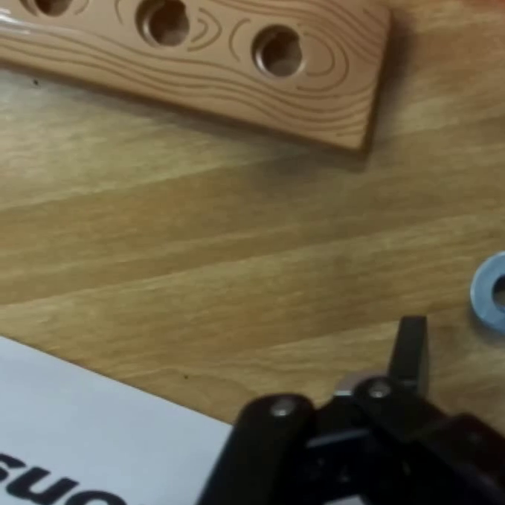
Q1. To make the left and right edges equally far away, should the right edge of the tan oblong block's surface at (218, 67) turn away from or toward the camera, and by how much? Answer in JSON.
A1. {"turn": "away", "degrees": 23}

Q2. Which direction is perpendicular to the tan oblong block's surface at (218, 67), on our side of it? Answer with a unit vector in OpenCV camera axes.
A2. [-0.34, 0.04, -0.94]

